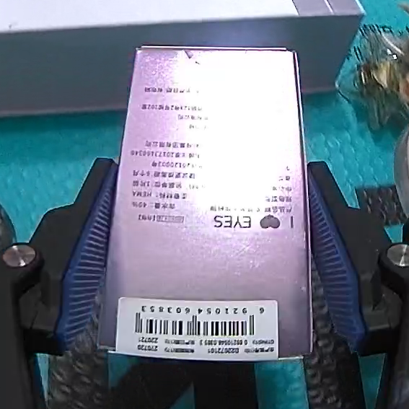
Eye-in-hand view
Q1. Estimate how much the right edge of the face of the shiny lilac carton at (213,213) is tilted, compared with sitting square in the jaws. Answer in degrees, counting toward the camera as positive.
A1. 0

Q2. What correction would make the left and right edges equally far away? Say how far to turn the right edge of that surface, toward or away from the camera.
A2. turn it toward the camera by 2 degrees

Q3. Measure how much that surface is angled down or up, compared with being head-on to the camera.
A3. up by 16 degrees

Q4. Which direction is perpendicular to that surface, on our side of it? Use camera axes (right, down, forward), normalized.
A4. x=0.01, y=-0.30, z=-0.95

